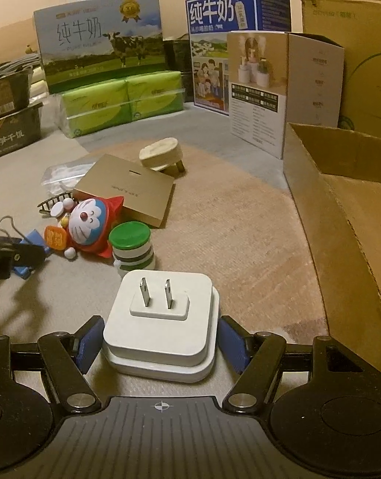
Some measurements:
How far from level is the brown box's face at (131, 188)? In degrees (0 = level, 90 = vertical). 23 deg.
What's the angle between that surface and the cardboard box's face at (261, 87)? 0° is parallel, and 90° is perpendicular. 70 deg.
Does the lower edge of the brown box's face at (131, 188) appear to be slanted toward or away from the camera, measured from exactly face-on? Toward.
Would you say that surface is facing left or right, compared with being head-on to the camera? Right.
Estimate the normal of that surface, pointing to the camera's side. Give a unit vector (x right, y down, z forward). [0.37, -0.71, -0.60]
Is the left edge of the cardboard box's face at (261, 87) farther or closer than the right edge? Farther.
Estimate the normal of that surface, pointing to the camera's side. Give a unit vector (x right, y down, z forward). [-0.89, 0.31, -0.34]
